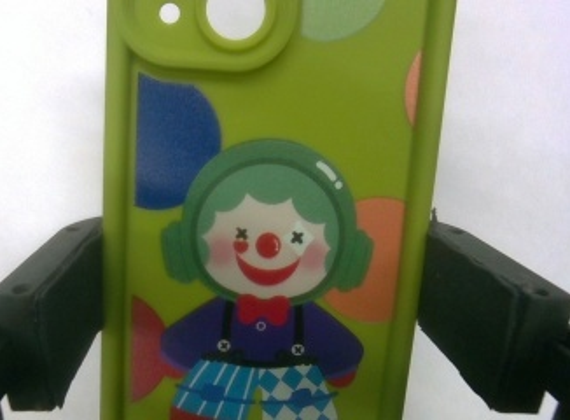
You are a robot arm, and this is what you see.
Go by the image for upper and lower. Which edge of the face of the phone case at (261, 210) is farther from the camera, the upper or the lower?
The lower edge
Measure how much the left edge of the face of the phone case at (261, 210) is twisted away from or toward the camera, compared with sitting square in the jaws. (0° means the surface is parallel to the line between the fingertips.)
0 degrees
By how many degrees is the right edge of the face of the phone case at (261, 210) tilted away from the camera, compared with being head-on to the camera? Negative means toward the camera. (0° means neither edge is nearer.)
6
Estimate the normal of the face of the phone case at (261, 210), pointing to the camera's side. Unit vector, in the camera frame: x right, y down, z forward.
(0.16, 0.16, -0.97)
